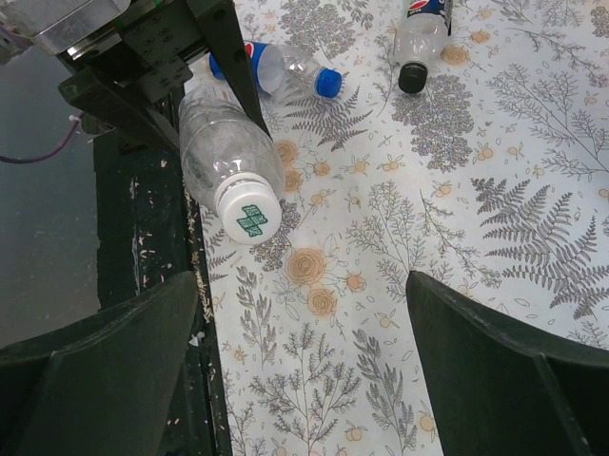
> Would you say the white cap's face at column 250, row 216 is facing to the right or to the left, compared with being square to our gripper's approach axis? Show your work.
Normal (right, down, forward): (0.28, 0.46, -0.84)
Fingers: (0.01, -0.76, 0.65)
Result: Right
